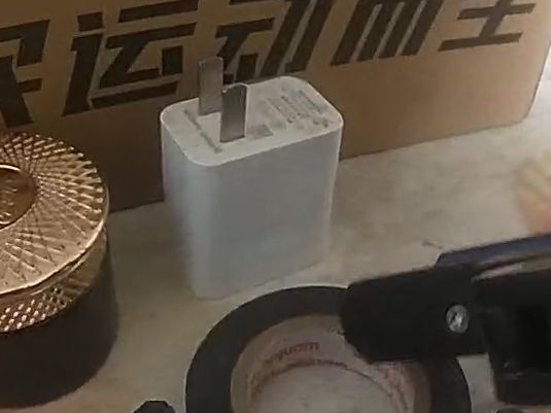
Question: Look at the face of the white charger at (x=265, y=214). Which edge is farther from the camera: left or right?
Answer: Right.

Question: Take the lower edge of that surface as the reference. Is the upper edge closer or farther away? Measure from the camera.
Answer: Closer.

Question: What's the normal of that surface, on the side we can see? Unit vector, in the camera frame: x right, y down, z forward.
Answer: (0.47, 0.59, -0.66)

